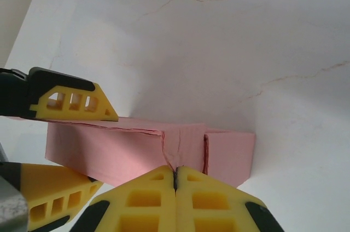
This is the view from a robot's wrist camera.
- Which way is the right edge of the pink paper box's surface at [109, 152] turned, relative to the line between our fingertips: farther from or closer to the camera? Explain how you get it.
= Normal (right, down, forward): x=-0.55, y=0.14, z=-0.82
Line between the fingertips: x=1.00, y=0.01, z=0.00
Result: Closer
